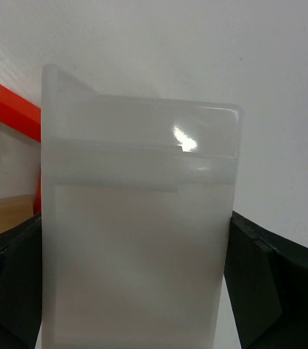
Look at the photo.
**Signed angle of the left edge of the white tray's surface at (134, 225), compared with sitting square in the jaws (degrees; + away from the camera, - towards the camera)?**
-7

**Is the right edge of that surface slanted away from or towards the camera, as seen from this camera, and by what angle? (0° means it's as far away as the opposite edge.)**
Away by 5 degrees.

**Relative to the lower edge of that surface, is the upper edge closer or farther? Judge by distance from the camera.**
Closer.

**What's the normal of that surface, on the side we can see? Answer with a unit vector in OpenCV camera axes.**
x=0.16, y=0.16, z=-0.97

